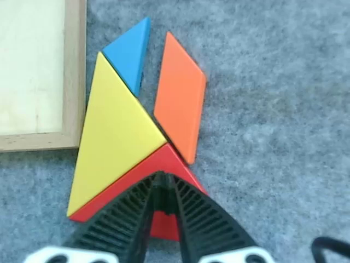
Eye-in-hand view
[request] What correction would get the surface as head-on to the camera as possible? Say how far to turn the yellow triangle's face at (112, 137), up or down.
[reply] Turn it 7 deg down
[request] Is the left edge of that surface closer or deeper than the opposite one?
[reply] Deeper
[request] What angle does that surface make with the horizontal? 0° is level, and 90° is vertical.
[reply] 3 deg
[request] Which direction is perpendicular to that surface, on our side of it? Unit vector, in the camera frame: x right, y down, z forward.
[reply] (-0.21, -0.14, -0.97)
